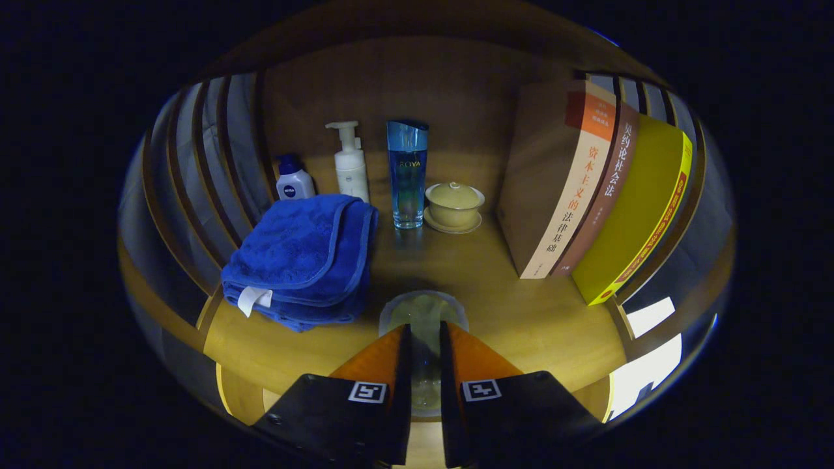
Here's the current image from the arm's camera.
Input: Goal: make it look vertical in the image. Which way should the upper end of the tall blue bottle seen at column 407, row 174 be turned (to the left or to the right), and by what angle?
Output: turn it to the left by 1 degree
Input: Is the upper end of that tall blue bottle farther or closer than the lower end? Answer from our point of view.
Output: closer
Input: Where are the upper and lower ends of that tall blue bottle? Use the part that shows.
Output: column 409, row 120 and column 406, row 229
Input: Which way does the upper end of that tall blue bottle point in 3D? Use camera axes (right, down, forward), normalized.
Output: [0.03, -0.75, -0.66]
